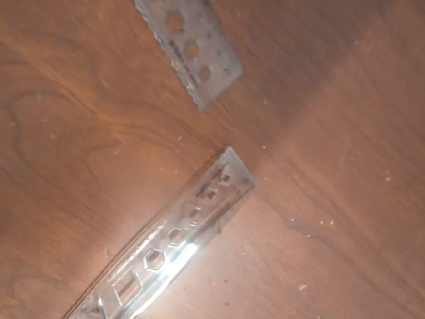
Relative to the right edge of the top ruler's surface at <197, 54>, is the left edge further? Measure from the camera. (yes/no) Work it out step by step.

Normal (right, down, forward): x=0.48, y=0.05, z=-0.87
Result: no

